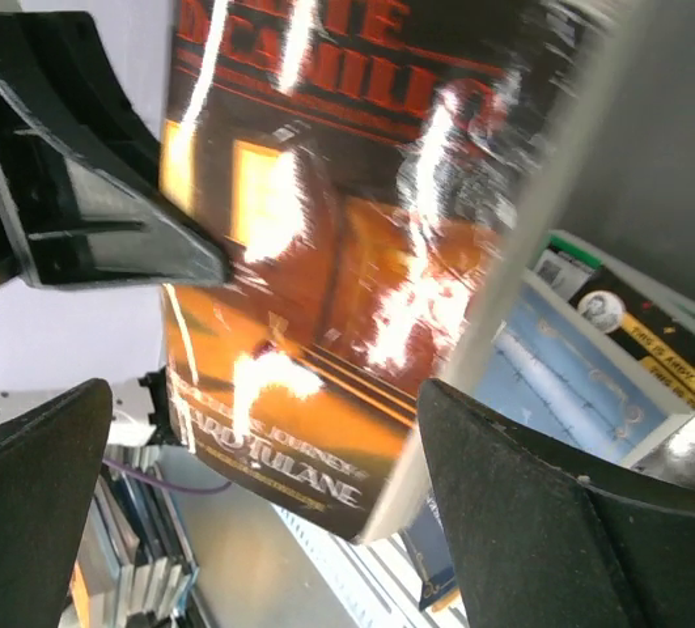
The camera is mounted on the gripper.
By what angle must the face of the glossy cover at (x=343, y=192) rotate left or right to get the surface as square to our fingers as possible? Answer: Turn it 31 degrees right
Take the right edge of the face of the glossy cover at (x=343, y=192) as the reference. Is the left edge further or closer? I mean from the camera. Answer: Further
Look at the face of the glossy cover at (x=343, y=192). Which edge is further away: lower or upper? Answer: The lower edge
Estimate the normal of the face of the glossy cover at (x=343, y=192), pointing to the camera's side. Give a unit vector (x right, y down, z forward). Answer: (-0.37, 0.42, -0.83)
